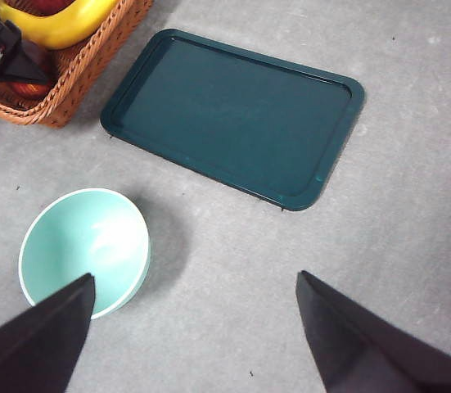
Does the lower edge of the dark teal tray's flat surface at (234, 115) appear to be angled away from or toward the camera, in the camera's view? Toward
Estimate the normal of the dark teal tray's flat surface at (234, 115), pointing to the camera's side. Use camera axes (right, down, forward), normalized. x=-0.11, y=-0.38, z=-0.92
